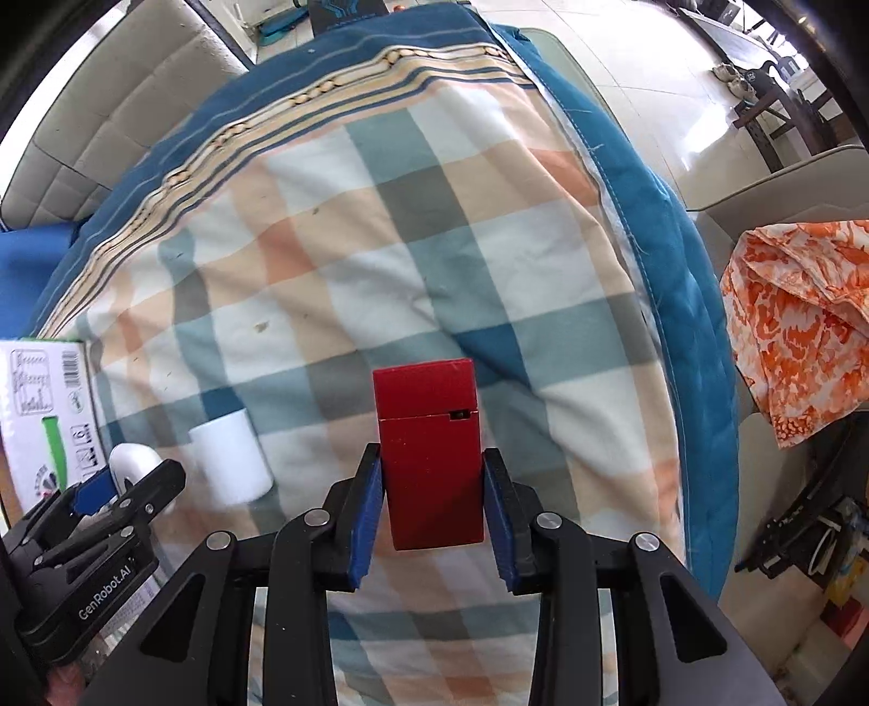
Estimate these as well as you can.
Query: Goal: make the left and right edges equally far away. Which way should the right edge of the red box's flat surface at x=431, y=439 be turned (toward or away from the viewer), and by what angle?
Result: turn it 1 degree away from the viewer
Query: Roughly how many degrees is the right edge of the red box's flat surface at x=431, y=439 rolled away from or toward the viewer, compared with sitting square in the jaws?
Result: 1 degree toward
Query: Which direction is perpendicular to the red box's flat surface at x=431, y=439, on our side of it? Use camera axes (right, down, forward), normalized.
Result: (-0.01, -0.03, -1.00)
